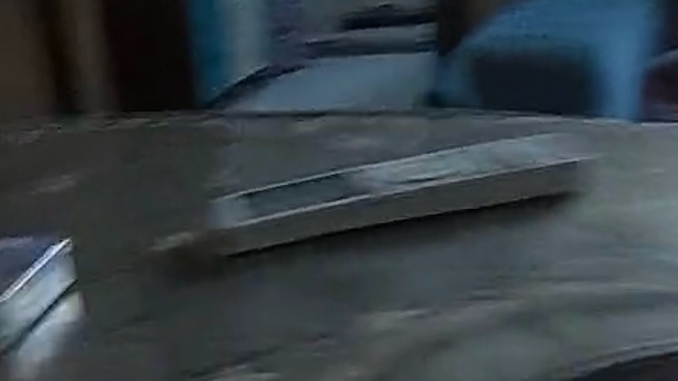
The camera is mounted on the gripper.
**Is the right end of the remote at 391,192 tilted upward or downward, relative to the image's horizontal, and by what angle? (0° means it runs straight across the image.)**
11 deg upward

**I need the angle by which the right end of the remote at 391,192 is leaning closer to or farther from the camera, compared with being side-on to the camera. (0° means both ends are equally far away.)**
9 deg farther from the camera

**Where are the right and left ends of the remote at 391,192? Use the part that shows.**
589,159 and 194,232

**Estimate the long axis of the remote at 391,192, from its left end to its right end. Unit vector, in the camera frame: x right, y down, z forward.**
x=0.98, y=-0.18, z=0.10

